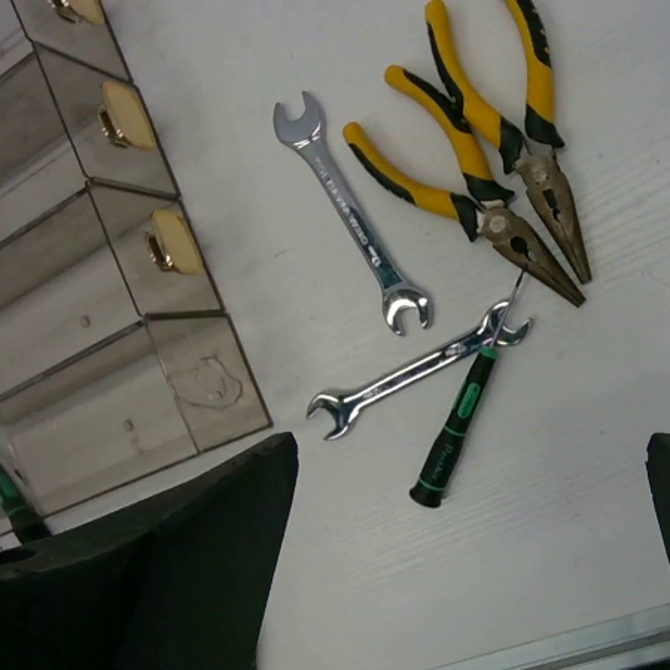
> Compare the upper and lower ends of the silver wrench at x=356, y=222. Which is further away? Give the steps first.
Ends: lower x=418, y=332; upper x=287, y=98
Axis, upper to lower (right, down, forward): [0.46, 0.86, -0.20]
Result: Upper
